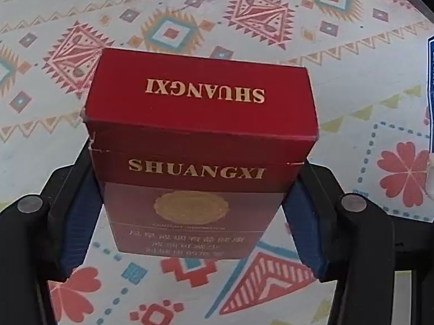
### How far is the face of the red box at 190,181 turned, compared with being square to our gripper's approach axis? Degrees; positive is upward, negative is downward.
-23

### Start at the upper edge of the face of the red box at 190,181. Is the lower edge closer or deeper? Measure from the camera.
deeper

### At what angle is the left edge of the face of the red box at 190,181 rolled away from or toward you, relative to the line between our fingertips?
away from me by 3 deg

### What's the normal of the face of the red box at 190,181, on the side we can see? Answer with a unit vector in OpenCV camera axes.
[0.01, 0.84, -0.54]

